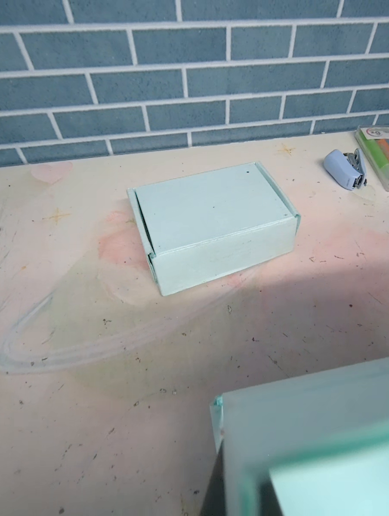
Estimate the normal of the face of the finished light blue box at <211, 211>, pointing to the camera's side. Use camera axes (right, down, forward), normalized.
[-0.08, -0.67, -0.74]
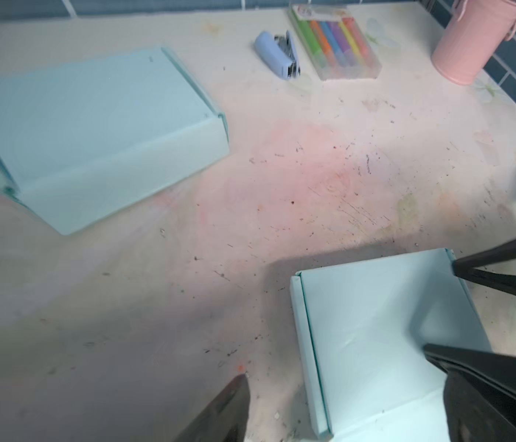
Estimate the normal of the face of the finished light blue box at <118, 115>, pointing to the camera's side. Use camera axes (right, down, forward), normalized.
[-0.03, -0.48, -0.88]
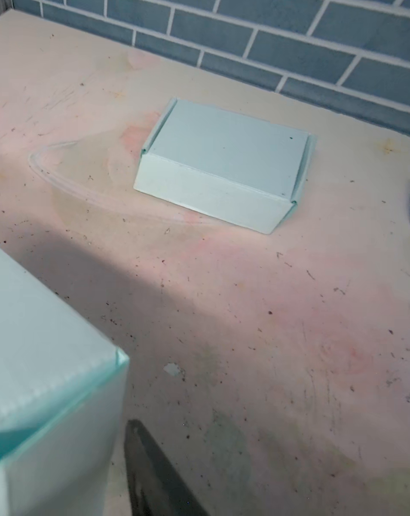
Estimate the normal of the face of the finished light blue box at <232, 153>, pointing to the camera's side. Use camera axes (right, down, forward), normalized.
[0.32, -0.51, -0.80]
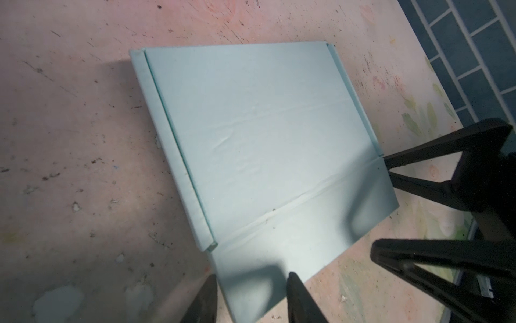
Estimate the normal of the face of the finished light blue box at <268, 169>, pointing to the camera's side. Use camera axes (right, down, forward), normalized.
[0.42, -0.30, -0.86]
